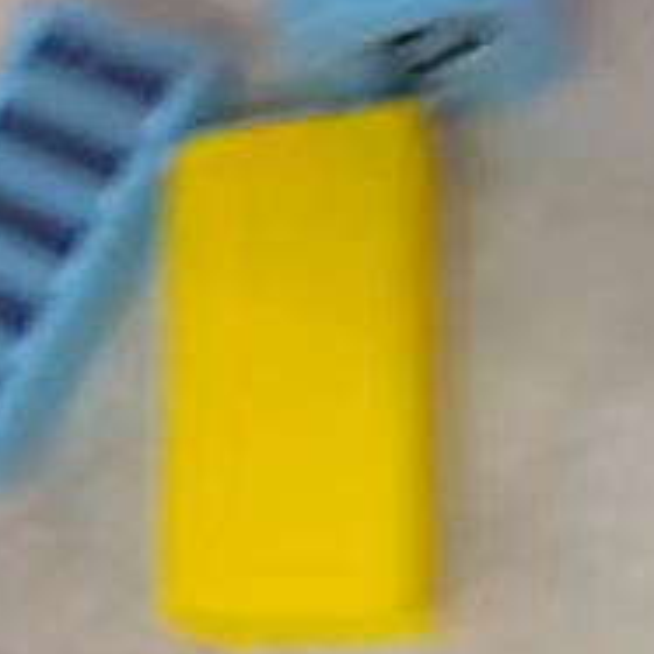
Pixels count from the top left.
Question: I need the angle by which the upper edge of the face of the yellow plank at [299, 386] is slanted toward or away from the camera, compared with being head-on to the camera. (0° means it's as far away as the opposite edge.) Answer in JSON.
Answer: {"direction": "away", "degrees": 21}

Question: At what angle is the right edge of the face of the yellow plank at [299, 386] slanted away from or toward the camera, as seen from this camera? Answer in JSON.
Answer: {"direction": "toward", "degrees": 15}

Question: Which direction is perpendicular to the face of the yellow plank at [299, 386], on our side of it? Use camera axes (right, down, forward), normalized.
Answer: (-0.24, -0.36, -0.90)

